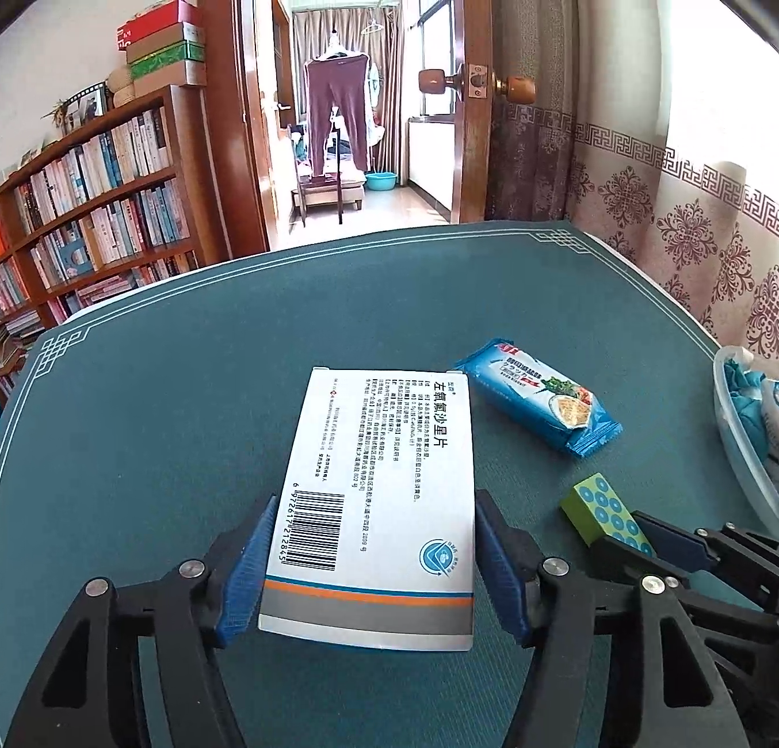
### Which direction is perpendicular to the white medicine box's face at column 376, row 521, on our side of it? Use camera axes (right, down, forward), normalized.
x=-0.01, y=-0.64, z=-0.77

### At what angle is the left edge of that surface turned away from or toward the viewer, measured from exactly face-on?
2° away

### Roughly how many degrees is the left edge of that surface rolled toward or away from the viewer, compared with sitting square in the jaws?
3° away

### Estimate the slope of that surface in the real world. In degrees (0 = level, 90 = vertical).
5°

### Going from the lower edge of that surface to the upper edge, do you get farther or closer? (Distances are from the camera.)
farther

